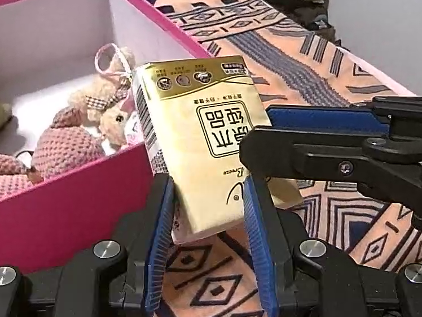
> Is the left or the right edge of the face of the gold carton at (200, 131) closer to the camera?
the left edge
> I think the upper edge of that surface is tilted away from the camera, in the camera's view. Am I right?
yes
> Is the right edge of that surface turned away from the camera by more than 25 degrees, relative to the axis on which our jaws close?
no
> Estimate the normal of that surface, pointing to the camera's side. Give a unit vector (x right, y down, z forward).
x=0.30, y=-0.30, z=-0.90
